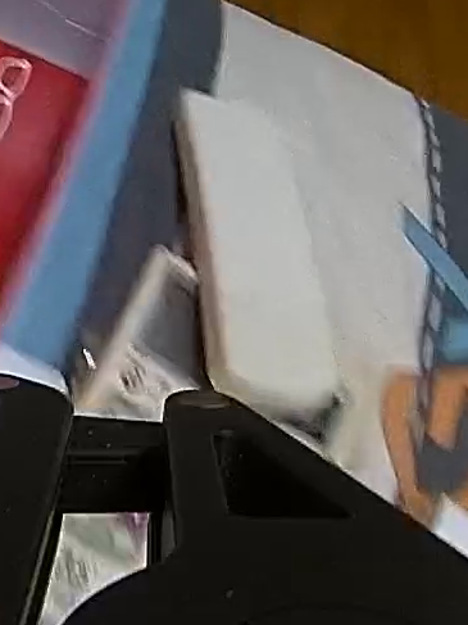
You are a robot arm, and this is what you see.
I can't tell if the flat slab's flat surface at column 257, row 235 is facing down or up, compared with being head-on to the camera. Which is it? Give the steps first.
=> Normal (right, down, forward): x=0.46, y=-0.52, z=-0.72
Result: up
